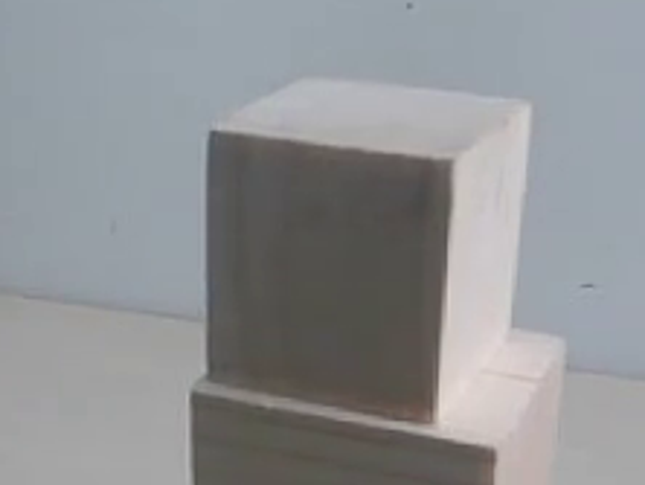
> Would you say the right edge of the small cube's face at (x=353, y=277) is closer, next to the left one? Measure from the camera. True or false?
True.
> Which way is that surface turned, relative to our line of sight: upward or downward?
Downward.
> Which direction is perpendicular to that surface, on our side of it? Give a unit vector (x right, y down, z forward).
x=-0.33, y=0.28, z=-0.90
